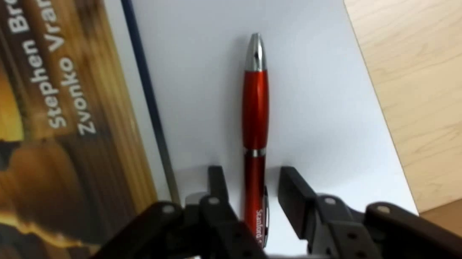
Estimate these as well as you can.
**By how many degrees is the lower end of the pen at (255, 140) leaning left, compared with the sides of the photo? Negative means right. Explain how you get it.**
Ends: lower (254, 246); upper (255, 33)
Result: 0

